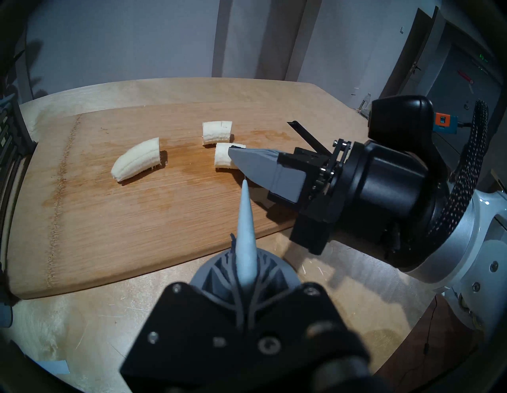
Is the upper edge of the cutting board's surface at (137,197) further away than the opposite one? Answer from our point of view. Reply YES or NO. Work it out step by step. Normal (right, down, forward): x=0.21, y=-0.64, z=-0.74
Result: YES
